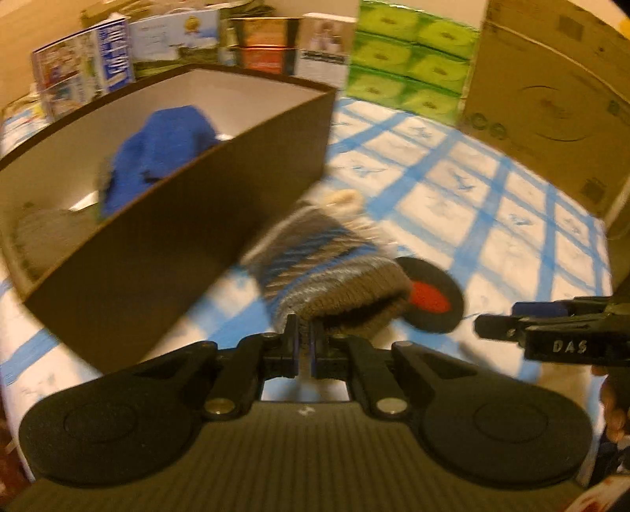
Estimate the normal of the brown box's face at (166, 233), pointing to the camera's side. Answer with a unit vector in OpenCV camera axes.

(0.87, 0.43, -0.25)

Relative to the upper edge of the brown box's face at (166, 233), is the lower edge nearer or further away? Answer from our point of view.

Further away

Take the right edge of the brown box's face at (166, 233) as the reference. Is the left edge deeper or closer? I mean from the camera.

Closer

